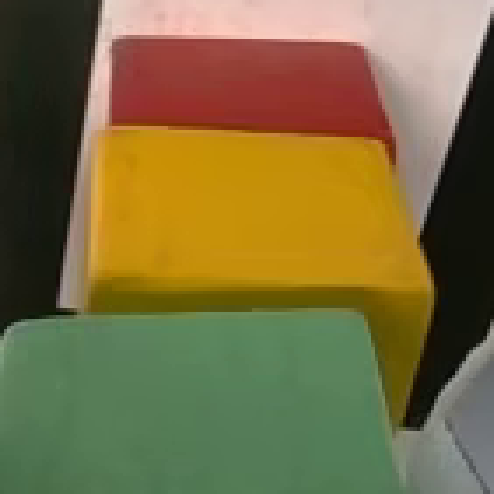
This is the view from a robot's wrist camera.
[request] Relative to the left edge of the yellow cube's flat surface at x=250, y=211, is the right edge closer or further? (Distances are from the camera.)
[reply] further
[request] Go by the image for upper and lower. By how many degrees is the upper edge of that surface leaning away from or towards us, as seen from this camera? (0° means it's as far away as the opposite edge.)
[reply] away from us by 60 deg
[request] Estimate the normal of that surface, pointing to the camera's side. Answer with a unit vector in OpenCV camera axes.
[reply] x=0.10, y=-0.85, z=-0.52
